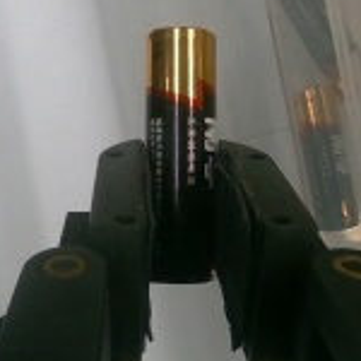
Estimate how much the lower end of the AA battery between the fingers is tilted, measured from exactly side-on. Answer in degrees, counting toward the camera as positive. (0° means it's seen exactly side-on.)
-8
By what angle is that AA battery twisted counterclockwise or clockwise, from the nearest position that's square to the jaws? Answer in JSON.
{"direction": "counterclockwise", "degrees": 1}
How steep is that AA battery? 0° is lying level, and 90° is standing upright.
9 degrees
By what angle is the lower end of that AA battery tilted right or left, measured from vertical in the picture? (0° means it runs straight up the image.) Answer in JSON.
{"direction": "none", "degrees": 0}
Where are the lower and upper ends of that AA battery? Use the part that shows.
(185, 282) and (185, 27)
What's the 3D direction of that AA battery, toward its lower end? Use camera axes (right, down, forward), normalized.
[0.00, 0.98, 0.18]
